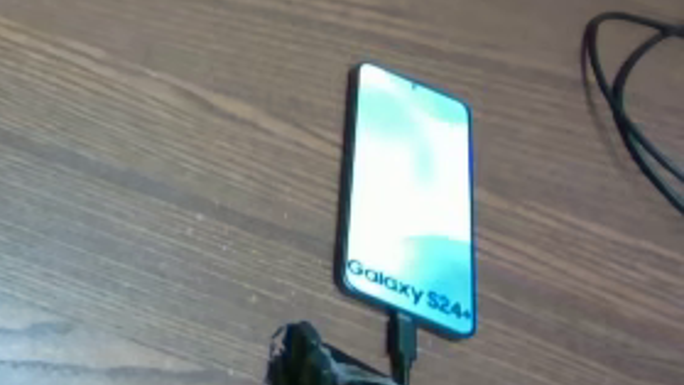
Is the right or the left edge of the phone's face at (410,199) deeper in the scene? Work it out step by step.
Normal (right, down, forward): (0.56, -0.41, -0.72)
Result: right
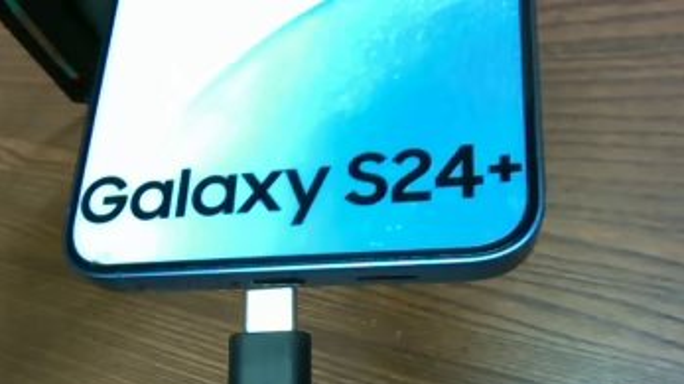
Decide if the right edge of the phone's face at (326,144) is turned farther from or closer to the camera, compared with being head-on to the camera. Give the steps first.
Normal (right, down, forward): (-0.16, -0.47, -0.87)
Result: closer
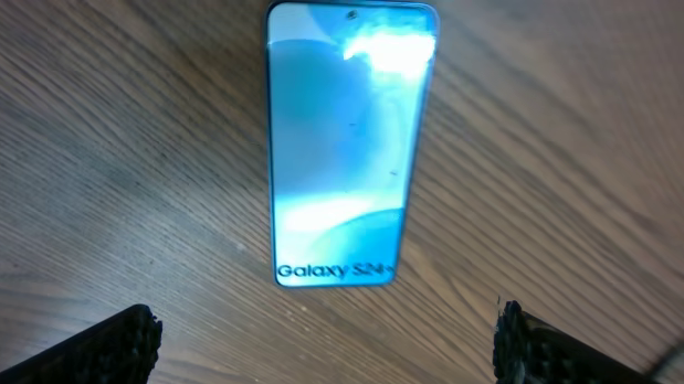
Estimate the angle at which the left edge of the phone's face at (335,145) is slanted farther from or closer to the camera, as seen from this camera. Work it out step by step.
Normal (right, down, forward): (0.11, 0.44, -0.89)
Result: 6° closer
